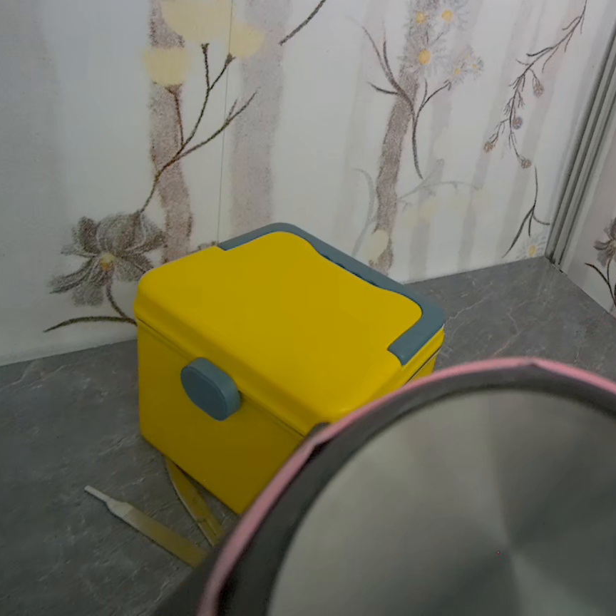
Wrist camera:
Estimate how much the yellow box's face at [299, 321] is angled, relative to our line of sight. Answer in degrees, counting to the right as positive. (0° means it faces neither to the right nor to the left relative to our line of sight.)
7
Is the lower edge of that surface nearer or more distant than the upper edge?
nearer
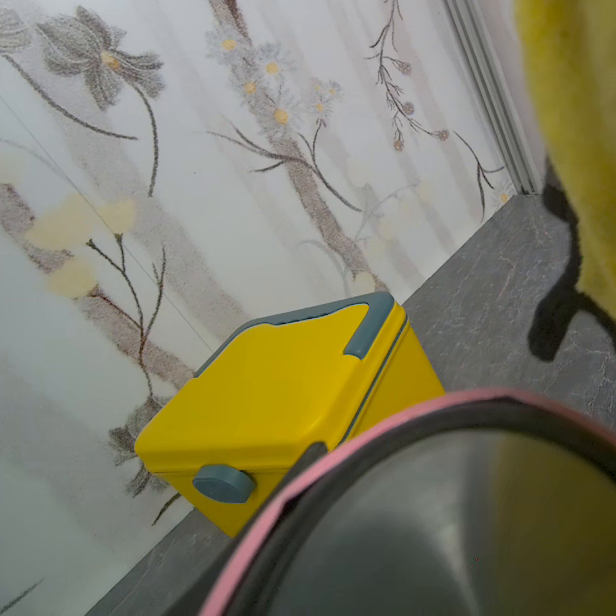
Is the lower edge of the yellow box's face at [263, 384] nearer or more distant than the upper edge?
nearer
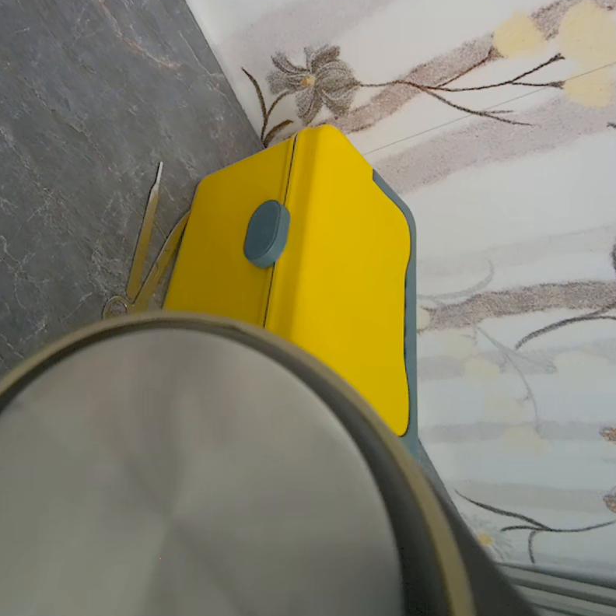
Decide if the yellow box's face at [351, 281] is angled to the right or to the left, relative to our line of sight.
right
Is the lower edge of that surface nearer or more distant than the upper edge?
nearer
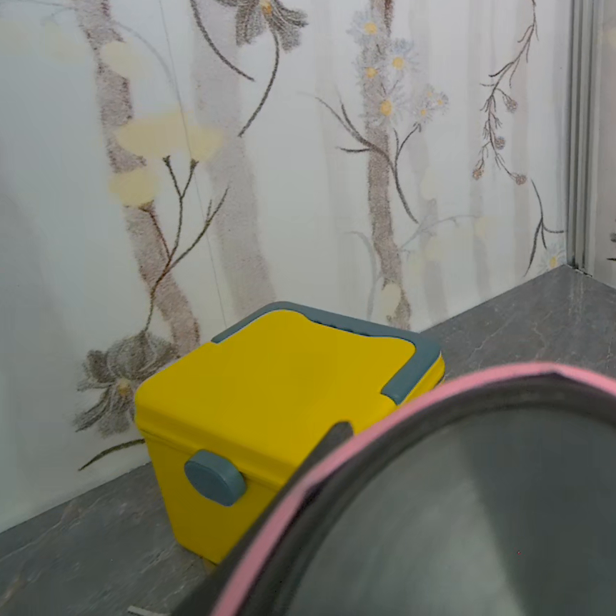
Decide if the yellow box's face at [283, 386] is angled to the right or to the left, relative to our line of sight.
left
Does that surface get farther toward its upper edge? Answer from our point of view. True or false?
true
